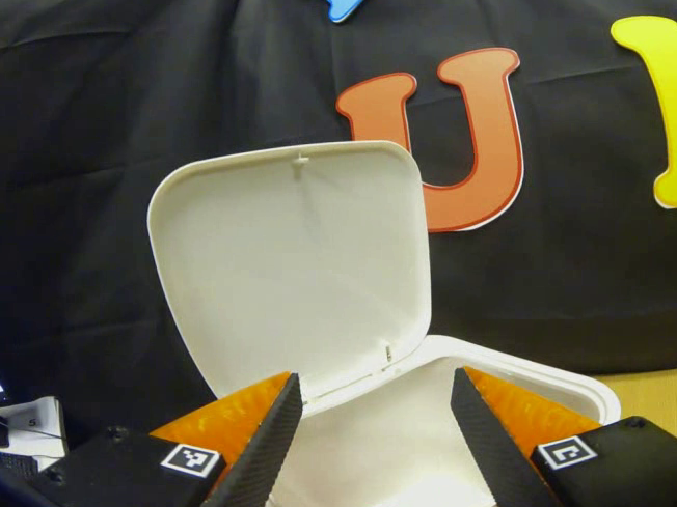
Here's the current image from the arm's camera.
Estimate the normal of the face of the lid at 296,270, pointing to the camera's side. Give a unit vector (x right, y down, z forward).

(0.51, 0.16, -0.85)

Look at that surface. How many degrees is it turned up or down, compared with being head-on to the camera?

down by 13°

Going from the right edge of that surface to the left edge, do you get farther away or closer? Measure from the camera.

closer

